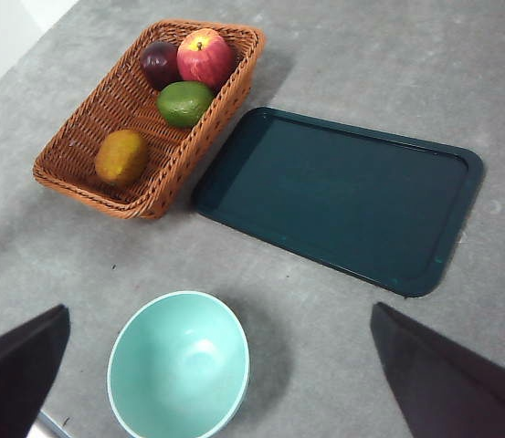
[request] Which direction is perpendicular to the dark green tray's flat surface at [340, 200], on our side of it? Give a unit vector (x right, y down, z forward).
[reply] x=-0.23, y=-0.51, z=-0.83
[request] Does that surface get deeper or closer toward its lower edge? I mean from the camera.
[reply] Closer.
